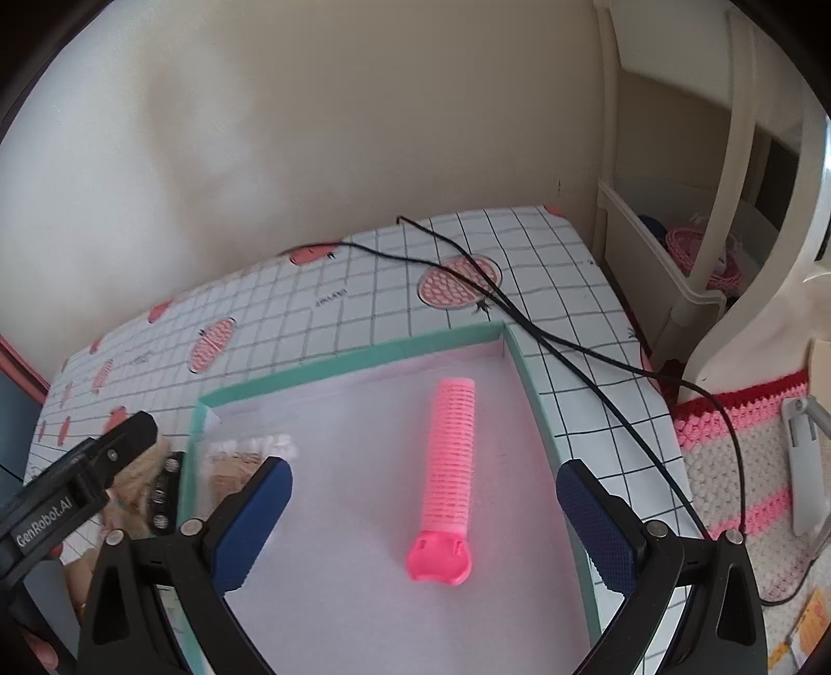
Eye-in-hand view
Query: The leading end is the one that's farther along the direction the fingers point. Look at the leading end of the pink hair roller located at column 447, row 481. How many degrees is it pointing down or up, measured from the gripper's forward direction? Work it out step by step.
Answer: Ends: upper column 453, row 377; lower column 439, row 583
Axis, lower to upper (right, down, forward): x=0.10, y=-0.75, z=0.66
Fingers: x=0.01, y=-0.17, z=0.99
Result: up by 39°
